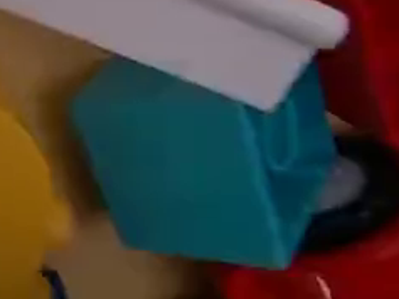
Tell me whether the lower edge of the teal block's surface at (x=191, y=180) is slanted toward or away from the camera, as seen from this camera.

away

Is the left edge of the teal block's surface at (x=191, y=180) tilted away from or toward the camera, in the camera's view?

away

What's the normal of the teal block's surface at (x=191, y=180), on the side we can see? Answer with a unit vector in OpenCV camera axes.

x=-0.35, y=0.52, z=-0.78

